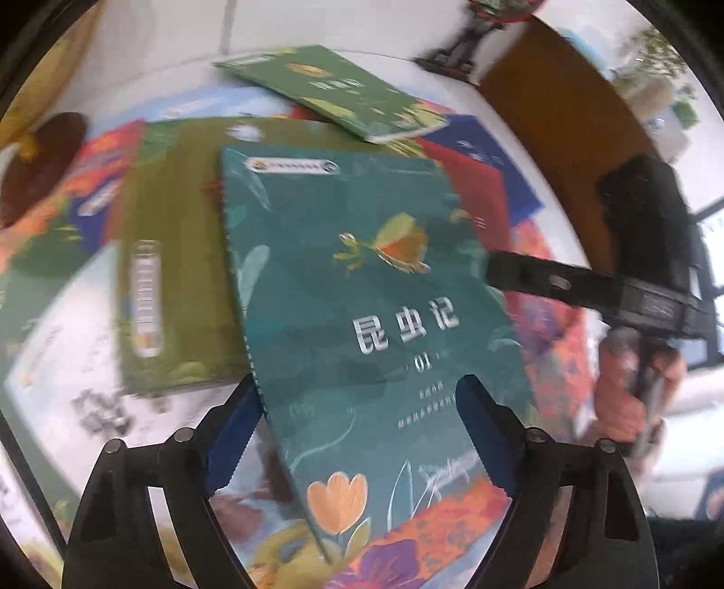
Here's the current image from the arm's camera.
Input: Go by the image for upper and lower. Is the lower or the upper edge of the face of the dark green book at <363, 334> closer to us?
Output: Lower
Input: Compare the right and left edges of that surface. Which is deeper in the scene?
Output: Right
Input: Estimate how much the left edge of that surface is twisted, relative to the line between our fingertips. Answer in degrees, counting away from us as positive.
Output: -22
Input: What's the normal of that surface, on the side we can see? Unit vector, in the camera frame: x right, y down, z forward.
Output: [0.40, -0.34, -0.85]
